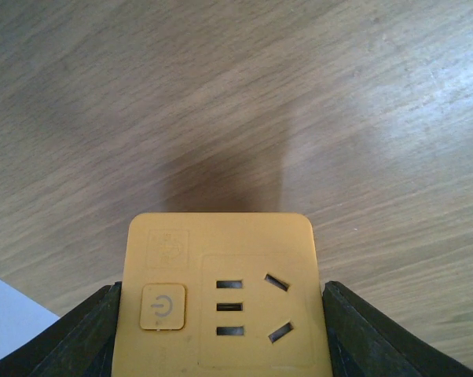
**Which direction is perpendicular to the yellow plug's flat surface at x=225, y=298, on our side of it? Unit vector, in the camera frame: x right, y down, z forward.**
[0.08, -0.47, -0.88]

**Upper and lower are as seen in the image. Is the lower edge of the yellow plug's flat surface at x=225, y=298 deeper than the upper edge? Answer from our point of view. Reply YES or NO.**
NO

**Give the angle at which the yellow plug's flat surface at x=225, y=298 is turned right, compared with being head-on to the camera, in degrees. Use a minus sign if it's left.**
3

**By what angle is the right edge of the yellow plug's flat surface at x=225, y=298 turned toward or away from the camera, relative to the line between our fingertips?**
3 degrees away.

